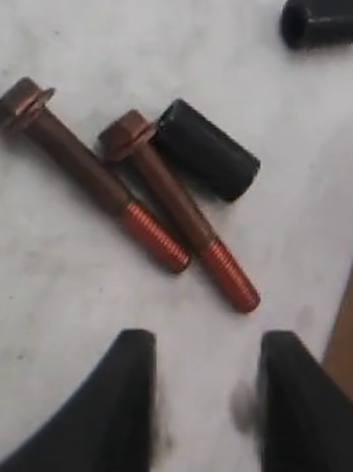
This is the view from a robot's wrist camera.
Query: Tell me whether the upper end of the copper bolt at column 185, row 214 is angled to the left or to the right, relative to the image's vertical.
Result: Left
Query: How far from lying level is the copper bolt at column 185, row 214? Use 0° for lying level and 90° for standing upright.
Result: 7 degrees
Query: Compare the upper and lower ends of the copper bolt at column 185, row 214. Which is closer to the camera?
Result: Upper
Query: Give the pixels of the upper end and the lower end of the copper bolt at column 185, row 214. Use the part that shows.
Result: column 116, row 120 and column 254, row 309
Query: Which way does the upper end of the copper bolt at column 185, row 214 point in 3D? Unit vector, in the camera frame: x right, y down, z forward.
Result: [-0.57, -0.78, -0.26]
